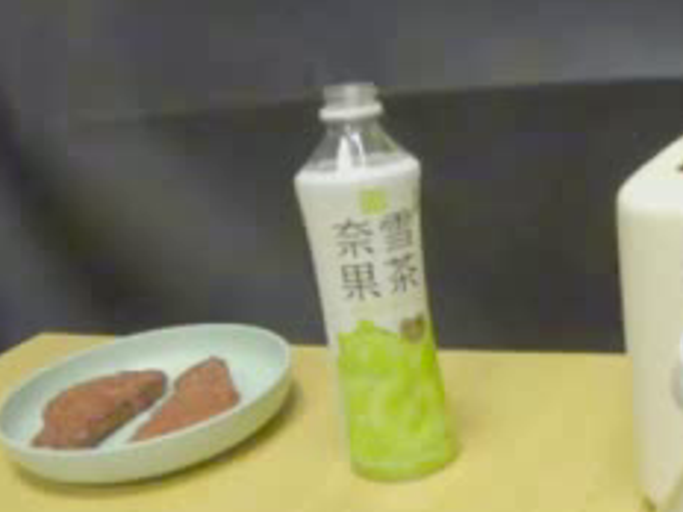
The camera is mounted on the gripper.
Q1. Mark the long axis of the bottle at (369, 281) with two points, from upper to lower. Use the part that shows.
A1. (345, 82) and (410, 477)

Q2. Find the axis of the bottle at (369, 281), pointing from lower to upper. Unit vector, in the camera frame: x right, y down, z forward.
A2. [-0.15, -0.97, -0.17]

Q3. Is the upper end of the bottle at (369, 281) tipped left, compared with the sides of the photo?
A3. yep

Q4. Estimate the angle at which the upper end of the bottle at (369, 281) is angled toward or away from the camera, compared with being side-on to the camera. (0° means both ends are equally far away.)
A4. 12 deg toward

